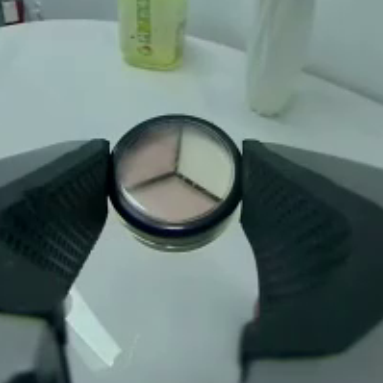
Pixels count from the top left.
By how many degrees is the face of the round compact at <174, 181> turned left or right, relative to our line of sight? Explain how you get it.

Normal (right, down, forward): (0.09, -0.19, -0.98)
Result: 2 deg right.

